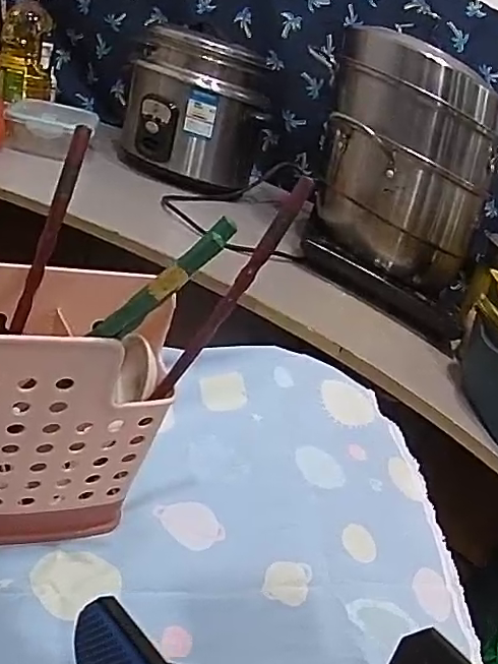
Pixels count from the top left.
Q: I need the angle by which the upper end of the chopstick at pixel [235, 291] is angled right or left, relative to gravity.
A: 17 degrees right
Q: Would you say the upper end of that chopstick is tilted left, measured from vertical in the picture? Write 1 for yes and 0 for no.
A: 0
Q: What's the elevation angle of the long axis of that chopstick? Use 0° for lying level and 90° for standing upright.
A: 64 degrees
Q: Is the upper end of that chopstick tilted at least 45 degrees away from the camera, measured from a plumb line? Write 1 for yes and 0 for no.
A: 0
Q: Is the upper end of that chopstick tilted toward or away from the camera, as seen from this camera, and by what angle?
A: 1 degree toward
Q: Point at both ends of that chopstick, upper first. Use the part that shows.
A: [309, 178] and [153, 401]
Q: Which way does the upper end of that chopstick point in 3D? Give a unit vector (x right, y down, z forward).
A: [0.63, -0.77, -0.06]
